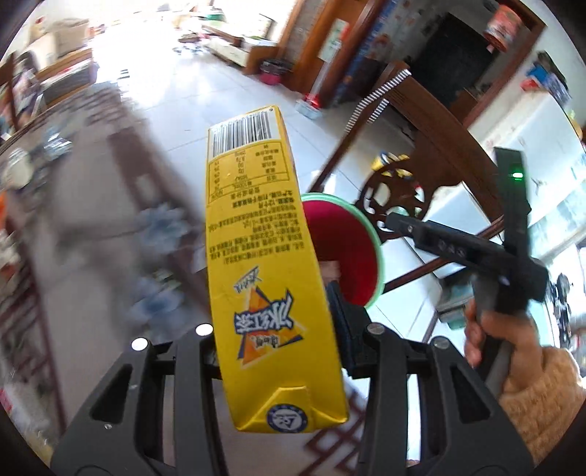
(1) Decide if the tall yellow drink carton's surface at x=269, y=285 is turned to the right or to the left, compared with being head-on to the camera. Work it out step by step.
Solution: Normal (right, down, forward): [-0.11, -0.33, -0.94]
Result: left
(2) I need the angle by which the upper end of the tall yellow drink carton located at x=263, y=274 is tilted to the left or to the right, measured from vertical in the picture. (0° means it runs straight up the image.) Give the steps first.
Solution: Ends: upper x=247, y=107; lower x=292, y=436
Result: left by 8 degrees
